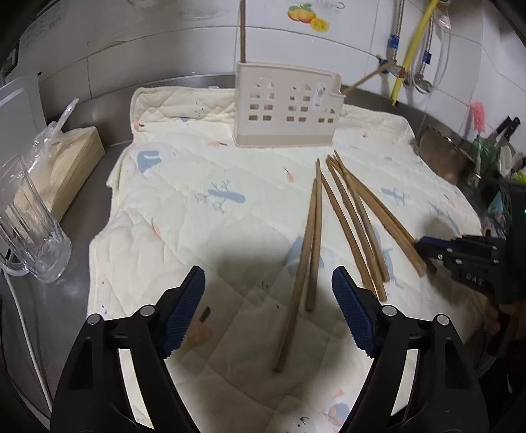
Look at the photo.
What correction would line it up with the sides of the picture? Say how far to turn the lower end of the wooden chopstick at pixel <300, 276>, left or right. turn it right by 11°
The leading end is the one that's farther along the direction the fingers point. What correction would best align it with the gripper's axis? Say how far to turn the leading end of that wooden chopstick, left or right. turn it left by 17°
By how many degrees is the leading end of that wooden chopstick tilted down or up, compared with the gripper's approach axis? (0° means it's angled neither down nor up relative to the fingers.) up by 29°
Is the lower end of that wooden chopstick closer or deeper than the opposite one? closer
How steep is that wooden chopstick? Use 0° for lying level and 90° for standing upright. 0°
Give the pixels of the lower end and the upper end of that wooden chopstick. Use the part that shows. <277, 372> and <316, 179>
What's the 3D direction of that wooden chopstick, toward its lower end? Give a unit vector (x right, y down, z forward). x=-0.27, y=0.68, z=-0.68
